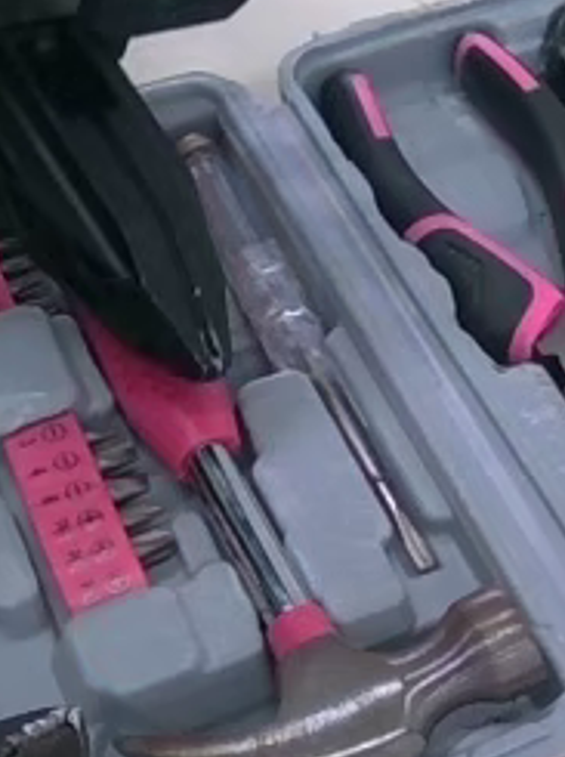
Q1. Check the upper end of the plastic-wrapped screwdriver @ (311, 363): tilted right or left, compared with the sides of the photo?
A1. Left.

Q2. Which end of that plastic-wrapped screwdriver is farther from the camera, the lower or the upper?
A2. The upper end.

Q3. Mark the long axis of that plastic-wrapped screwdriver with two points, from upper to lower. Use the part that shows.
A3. (181, 138) and (431, 571)

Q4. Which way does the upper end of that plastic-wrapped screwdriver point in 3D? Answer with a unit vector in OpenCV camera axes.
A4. x=-0.39, y=-0.69, z=0.61

